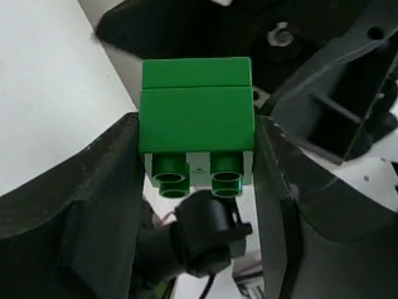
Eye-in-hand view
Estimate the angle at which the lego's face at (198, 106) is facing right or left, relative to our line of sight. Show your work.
Normal (right, down, forward): (-0.04, -0.31, -0.95)
Result: Left by 3 degrees.
